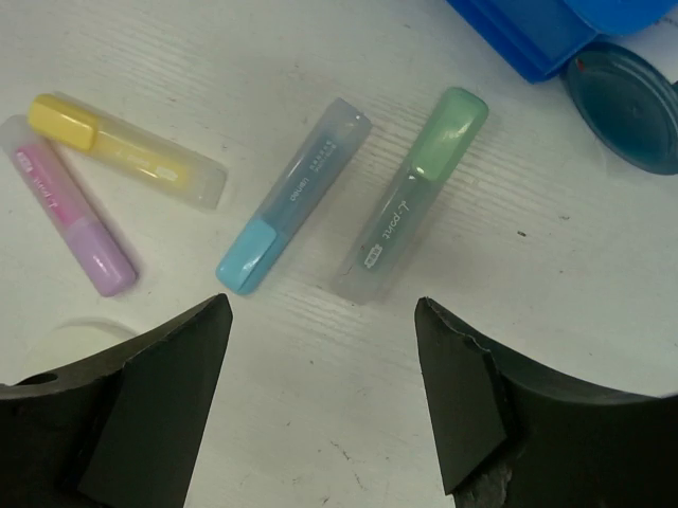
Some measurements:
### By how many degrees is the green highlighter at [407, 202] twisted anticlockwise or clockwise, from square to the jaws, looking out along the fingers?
clockwise by 30 deg

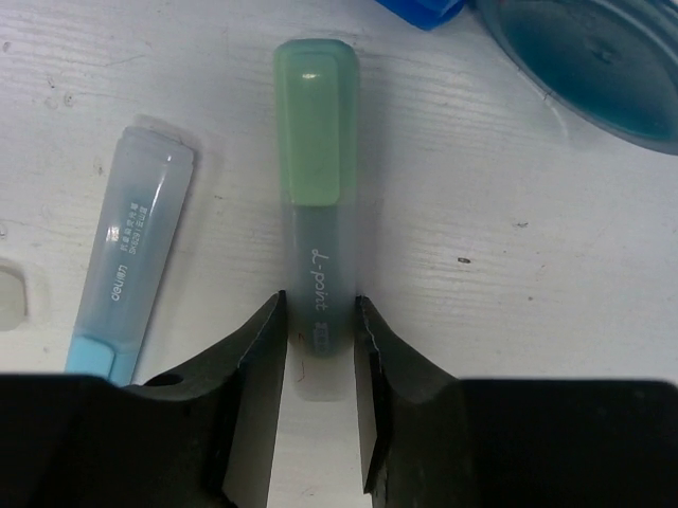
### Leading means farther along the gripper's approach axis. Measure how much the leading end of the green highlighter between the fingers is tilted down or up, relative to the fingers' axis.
up by 63 deg

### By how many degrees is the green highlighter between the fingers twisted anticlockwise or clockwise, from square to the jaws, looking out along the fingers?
anticlockwise by 1 deg

